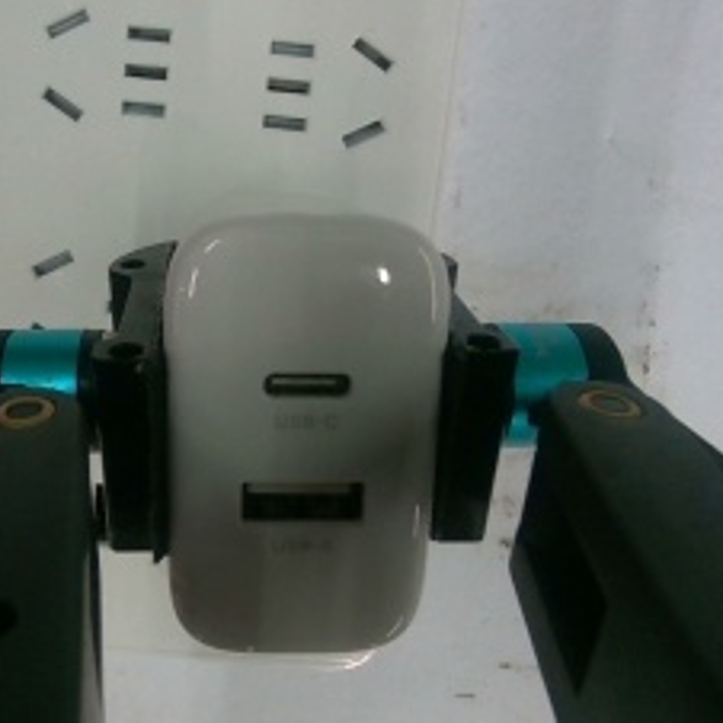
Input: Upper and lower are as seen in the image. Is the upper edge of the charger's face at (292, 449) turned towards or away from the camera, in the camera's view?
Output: Towards the camera
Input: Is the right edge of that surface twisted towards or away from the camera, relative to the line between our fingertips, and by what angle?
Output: 2° towards the camera
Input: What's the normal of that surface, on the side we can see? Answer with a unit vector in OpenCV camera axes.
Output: x=0.17, y=0.22, z=-0.96
